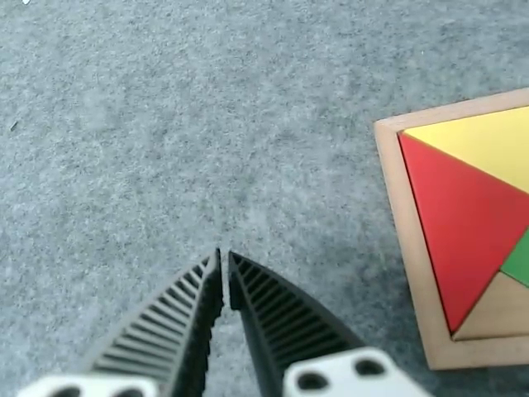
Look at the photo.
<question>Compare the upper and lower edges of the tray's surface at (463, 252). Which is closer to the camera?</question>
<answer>Lower.</answer>
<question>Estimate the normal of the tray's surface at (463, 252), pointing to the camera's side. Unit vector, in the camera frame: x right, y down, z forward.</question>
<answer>[-0.35, -0.38, -0.85]</answer>
